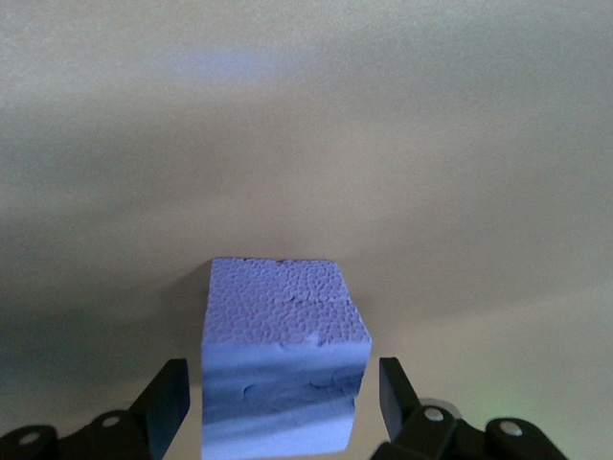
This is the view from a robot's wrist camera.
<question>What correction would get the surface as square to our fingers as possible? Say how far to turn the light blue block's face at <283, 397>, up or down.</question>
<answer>Turn it up by 17°</answer>
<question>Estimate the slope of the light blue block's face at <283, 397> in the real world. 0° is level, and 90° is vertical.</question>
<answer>2°</answer>
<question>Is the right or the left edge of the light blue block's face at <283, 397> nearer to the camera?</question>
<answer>Left</answer>
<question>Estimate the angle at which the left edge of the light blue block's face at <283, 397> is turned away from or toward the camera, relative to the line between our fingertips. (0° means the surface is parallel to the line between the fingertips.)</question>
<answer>Toward by 8°</answer>
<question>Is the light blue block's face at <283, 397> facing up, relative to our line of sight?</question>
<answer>No</answer>
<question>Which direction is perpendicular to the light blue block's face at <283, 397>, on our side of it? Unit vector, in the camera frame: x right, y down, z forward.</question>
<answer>(0.14, 0.39, -0.91)</answer>
